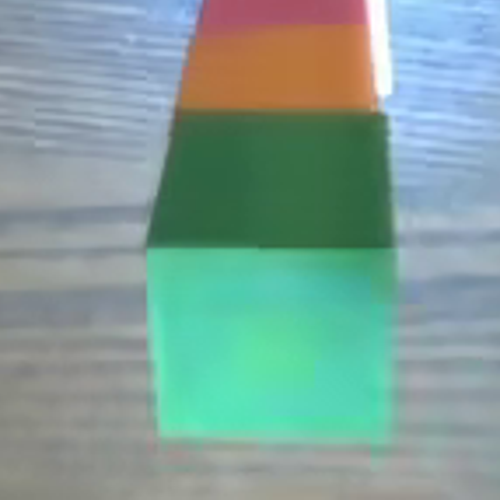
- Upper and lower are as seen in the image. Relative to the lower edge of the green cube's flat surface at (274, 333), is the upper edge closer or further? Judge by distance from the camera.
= closer
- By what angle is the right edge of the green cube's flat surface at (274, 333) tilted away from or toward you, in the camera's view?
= toward by 10 deg
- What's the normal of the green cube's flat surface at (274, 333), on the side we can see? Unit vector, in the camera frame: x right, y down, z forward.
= x=-0.15, y=0.58, z=-0.80
